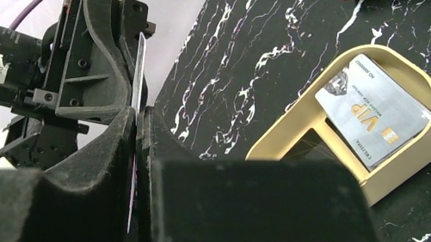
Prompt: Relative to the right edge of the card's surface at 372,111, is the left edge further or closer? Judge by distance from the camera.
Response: further

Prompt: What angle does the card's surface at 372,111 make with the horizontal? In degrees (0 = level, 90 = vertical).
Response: 1°

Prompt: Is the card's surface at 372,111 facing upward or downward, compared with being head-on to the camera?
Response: up

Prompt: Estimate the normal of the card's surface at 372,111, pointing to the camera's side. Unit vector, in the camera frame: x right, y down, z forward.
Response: x=-0.75, y=-0.31, z=-0.58

